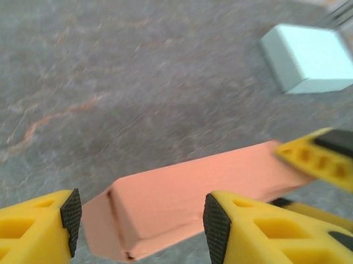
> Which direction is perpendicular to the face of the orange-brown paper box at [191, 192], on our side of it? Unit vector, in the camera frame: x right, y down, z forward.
(0.31, -0.71, -0.63)
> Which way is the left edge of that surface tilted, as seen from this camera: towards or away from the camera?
towards
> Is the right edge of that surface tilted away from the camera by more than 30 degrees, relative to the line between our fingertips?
no
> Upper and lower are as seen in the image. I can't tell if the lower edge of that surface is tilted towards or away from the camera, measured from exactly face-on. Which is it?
towards
